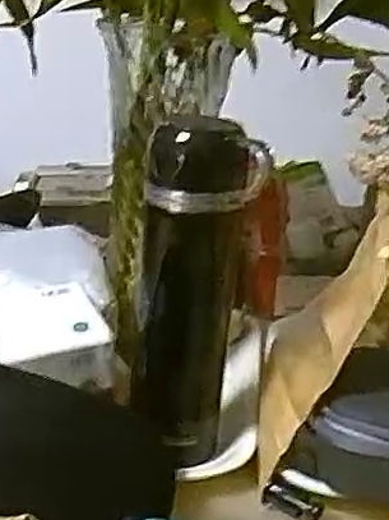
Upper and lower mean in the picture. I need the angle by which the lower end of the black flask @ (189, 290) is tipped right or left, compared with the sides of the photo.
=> 7° left
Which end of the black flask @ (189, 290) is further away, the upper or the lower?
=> lower
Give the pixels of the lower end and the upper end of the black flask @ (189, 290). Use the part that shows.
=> (169, 465) and (210, 117)
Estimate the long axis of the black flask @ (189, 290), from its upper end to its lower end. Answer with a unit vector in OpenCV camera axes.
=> (-0.10, 0.93, 0.35)
